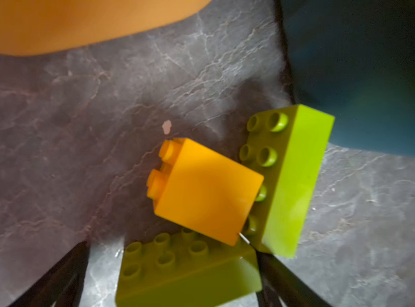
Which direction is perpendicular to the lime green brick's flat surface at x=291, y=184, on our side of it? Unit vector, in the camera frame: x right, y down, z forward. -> [0.34, 0.09, -0.94]
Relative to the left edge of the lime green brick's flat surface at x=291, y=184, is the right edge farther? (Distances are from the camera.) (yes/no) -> yes
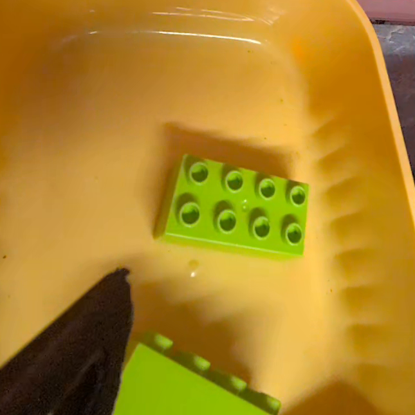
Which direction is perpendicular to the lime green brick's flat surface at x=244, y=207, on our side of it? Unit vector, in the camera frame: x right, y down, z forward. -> [0.27, -0.15, -0.95]
